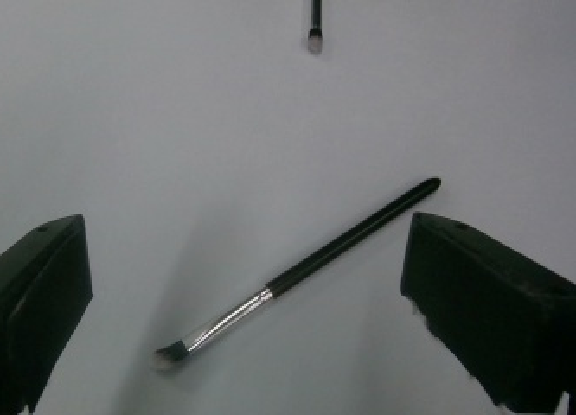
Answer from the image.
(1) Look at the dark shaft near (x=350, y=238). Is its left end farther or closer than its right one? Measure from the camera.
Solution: Closer.
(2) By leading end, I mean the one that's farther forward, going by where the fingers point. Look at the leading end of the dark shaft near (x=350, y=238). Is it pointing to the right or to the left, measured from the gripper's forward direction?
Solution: To the right.
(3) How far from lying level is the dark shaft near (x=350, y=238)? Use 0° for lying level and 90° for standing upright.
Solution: 0 deg.
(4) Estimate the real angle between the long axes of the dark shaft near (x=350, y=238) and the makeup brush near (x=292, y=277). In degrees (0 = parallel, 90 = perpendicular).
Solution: 2 deg.
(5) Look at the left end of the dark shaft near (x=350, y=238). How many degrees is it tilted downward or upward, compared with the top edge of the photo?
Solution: 34 deg downward.
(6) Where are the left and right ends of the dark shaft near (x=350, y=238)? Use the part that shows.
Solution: (x=270, y=291) and (x=438, y=178)
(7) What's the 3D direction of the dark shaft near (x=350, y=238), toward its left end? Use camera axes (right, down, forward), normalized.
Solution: (-0.78, 0.48, -0.40)
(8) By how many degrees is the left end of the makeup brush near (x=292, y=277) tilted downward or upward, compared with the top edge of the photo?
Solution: 33 deg downward.
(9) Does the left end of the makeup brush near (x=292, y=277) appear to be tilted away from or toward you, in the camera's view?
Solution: Toward me.
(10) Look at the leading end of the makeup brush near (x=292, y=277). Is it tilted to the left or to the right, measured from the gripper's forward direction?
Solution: To the right.
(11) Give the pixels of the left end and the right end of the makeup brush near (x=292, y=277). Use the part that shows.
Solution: (x=154, y=368) and (x=439, y=179)
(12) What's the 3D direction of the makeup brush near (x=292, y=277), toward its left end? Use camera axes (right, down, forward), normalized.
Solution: (-0.79, 0.49, -0.37)
